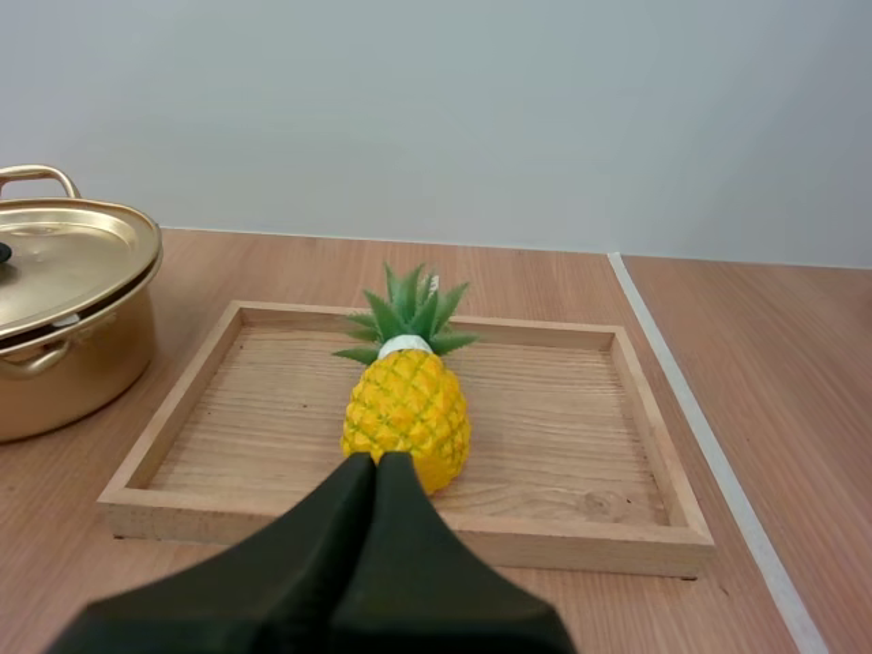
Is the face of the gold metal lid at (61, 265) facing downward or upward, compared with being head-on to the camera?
upward
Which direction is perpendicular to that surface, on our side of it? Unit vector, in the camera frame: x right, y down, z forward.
x=0.13, y=-0.84, z=-0.53
